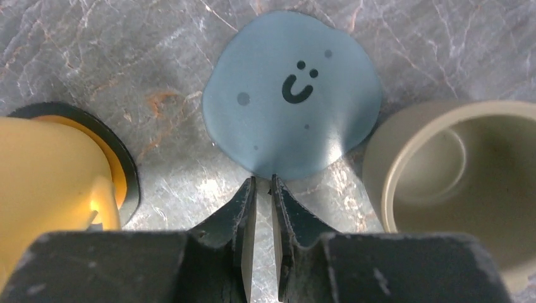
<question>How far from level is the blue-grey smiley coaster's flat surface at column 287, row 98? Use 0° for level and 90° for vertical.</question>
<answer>0 degrees</answer>
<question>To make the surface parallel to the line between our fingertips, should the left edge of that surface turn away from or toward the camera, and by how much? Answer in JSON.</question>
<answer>{"turn": "toward", "degrees": 6}</answer>
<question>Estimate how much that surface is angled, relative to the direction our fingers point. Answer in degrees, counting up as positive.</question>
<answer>36</answer>
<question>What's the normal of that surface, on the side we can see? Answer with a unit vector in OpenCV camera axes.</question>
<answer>[-0.10, 0.24, -0.96]</answer>
